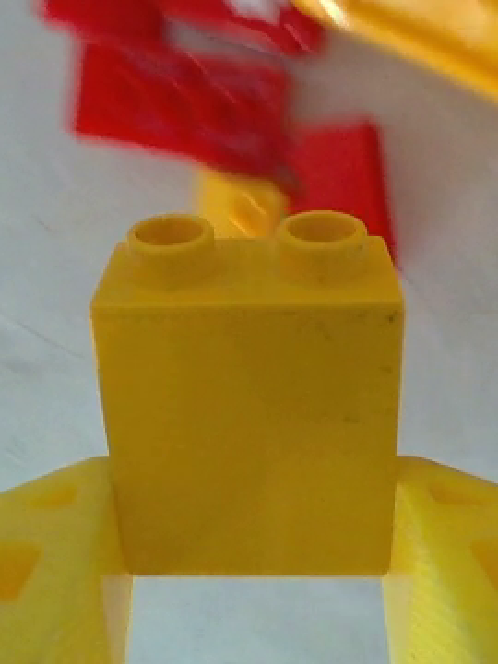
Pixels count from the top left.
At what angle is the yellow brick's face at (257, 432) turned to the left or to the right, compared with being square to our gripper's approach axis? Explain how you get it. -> Normal (right, down, forward): (-0.05, 0.47, -0.88)
Fingers: (0.00, -0.57, 0.82)
Result: left by 3 deg
